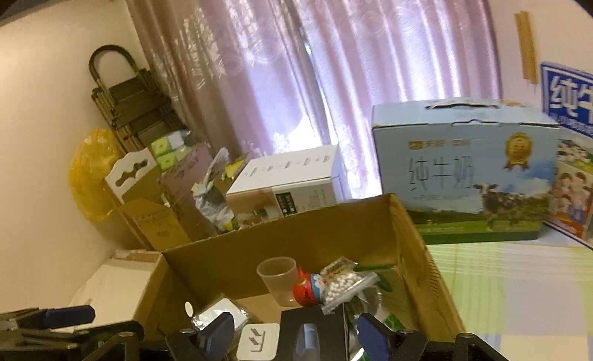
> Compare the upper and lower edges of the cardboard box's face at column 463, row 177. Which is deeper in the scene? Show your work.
Normal (right, down, forward): (-0.25, 0.50, -0.83)
Result: Lower
